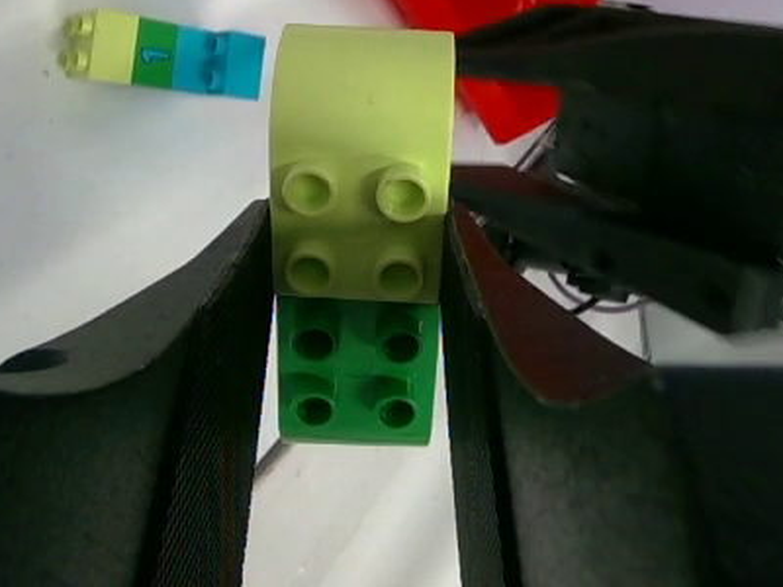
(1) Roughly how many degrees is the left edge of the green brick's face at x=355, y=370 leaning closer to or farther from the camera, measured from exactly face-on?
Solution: closer to the camera by 4°
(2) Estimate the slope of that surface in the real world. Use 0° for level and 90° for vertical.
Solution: 51°
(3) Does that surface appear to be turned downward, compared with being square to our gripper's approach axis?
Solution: no
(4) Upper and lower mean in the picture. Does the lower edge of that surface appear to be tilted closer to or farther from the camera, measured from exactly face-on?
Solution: farther from the camera
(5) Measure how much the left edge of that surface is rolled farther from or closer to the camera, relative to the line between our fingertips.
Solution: closer to the camera by 6°
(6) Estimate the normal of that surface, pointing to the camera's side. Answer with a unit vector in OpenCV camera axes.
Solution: x=0.09, y=0.55, z=-0.83
